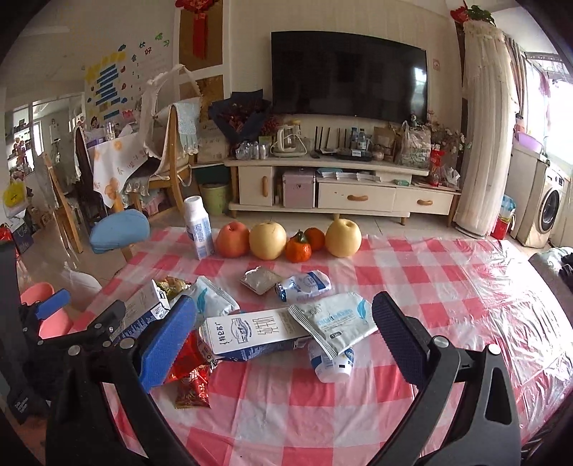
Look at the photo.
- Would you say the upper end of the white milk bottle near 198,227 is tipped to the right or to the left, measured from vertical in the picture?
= Left
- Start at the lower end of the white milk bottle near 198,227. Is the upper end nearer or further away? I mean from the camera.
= Nearer
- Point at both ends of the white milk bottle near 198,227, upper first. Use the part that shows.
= 191,196 and 207,257
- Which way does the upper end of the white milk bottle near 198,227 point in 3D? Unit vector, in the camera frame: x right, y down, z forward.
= (-0.08, -0.89, -0.45)
